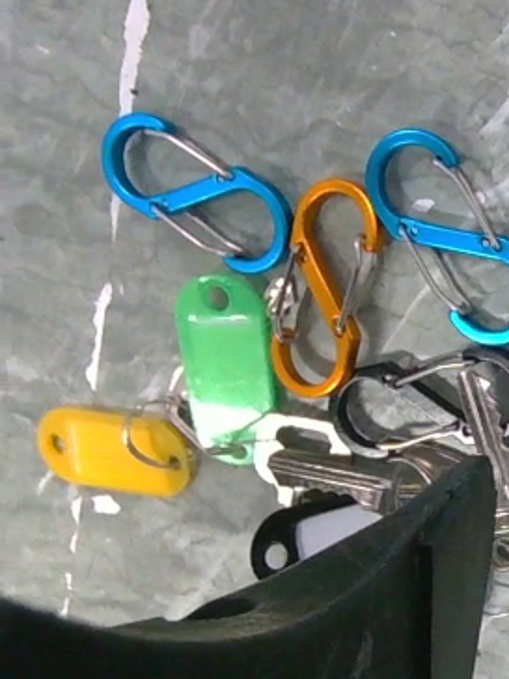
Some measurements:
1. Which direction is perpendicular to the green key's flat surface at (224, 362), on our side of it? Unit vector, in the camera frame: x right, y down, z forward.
[-0.49, 0.20, -0.85]
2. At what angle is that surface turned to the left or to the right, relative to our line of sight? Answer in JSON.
{"direction": "left", "degrees": 32}
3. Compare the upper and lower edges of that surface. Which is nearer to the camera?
Upper
